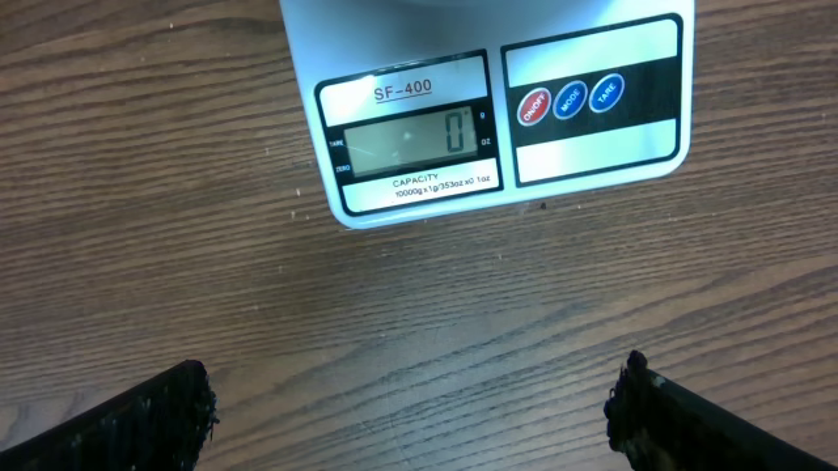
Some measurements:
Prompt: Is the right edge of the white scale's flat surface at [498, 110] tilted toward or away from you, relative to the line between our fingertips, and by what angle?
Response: 0 deg.

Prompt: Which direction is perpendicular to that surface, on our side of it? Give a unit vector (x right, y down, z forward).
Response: [0.00, 0.33, -0.94]

